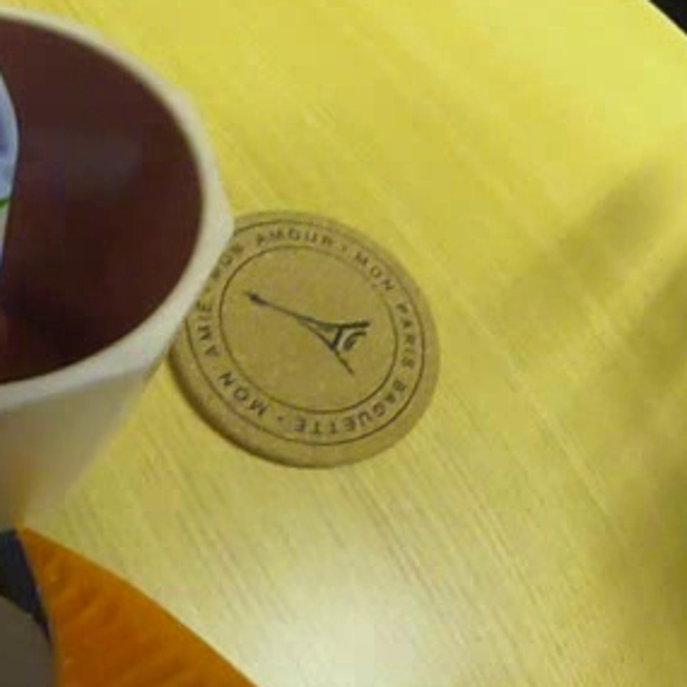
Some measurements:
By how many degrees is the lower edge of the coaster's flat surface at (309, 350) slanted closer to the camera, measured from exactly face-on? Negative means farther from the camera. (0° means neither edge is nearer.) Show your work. Normal (right, down, forward): x=0.46, y=-0.38, z=-0.80
Result: 24
